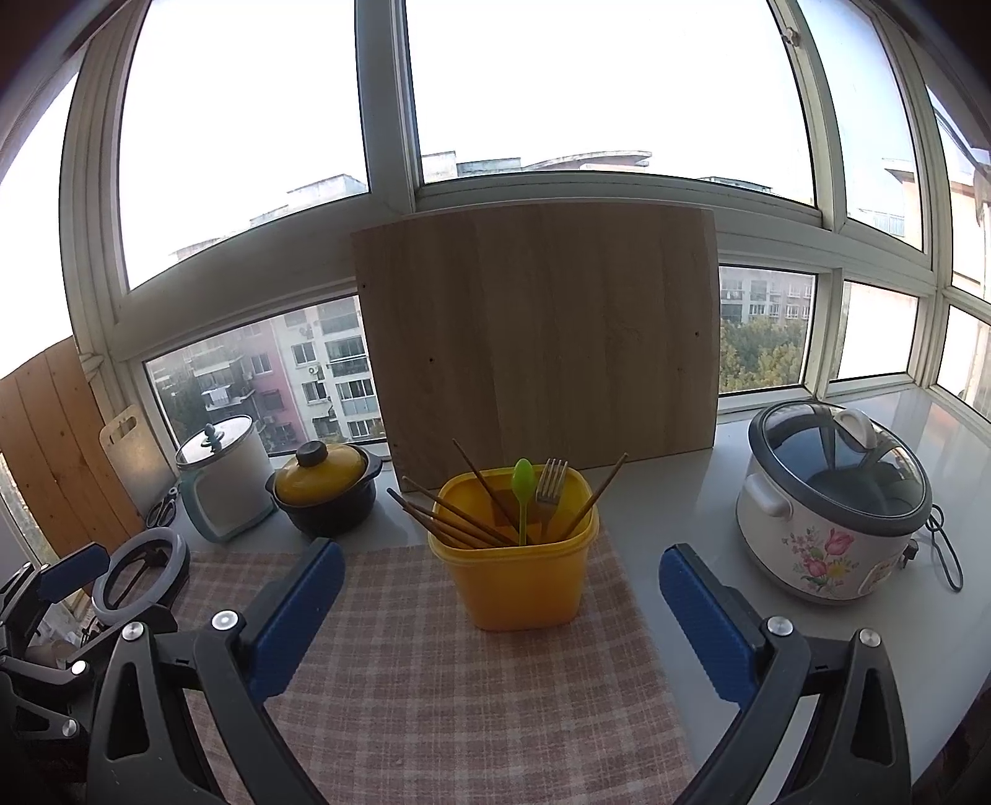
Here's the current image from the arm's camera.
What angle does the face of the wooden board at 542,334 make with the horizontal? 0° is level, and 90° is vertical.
83°

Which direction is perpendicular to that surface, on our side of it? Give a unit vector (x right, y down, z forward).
x=0.05, y=0.30, z=-0.95

